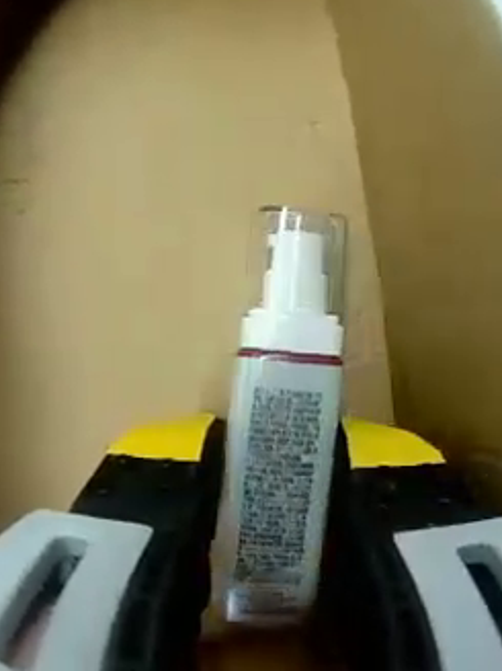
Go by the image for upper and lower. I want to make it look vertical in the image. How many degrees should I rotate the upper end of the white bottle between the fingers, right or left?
Turn it 7° left.

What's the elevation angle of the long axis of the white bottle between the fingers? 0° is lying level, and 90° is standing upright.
11°.

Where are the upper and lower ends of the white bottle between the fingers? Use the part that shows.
(307,210) and (255,625)

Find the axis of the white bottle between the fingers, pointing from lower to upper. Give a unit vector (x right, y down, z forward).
x=0.15, y=-0.95, z=0.26

